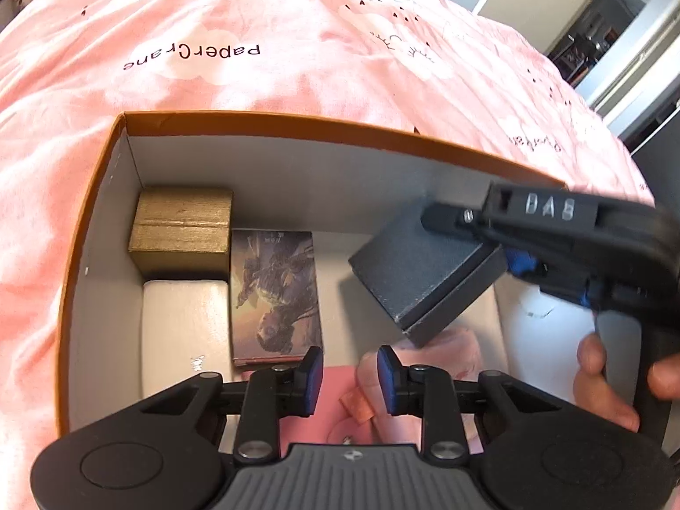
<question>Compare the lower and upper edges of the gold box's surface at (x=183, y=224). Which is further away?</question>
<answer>Upper.</answer>
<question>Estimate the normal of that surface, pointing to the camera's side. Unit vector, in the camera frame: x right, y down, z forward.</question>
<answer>(0.34, -0.37, -0.86)</answer>
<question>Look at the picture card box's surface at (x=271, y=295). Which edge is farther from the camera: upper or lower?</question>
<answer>Upper.</answer>
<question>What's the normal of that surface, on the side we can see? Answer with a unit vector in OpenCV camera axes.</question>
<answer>(0.28, -0.41, -0.86)</answer>
